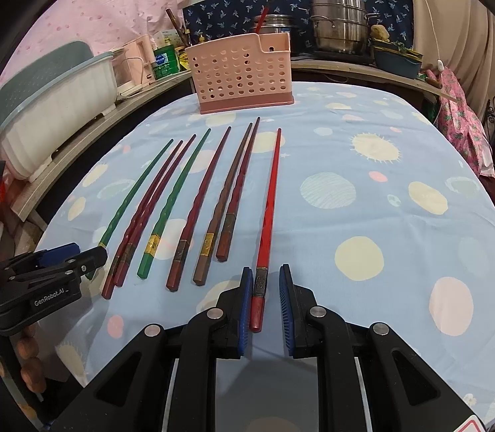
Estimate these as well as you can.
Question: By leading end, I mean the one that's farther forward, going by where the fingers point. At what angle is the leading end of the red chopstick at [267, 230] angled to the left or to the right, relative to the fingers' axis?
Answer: To the right by 7°.

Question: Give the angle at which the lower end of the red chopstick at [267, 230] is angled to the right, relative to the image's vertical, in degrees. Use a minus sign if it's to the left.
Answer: -7

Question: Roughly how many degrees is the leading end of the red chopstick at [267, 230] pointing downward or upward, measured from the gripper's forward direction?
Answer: Upward by 36°.

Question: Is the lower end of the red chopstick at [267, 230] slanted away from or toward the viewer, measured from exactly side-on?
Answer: Toward the viewer.

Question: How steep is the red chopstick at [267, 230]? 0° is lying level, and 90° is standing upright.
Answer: 1°.

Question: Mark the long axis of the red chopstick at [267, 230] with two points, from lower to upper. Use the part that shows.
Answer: [254, 332] and [279, 128]

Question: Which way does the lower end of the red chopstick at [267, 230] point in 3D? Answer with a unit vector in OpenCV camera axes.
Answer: (-0.16, 0.75, -0.65)

